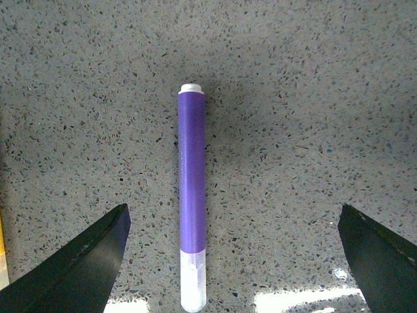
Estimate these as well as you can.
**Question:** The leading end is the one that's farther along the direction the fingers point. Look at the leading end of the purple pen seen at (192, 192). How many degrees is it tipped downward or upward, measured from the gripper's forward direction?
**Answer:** upward by 62°

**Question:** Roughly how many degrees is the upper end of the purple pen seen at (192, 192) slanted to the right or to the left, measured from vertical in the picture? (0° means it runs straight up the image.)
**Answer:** to the left by 1°

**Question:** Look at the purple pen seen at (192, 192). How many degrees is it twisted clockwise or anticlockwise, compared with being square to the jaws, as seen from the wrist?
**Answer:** anticlockwise by 2°

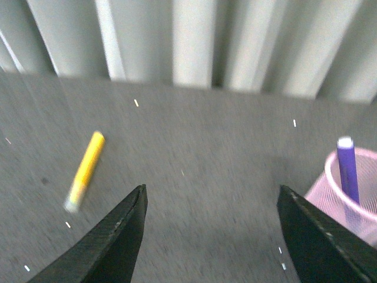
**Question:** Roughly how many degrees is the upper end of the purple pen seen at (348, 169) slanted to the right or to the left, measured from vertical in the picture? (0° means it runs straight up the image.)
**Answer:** to the left by 6°

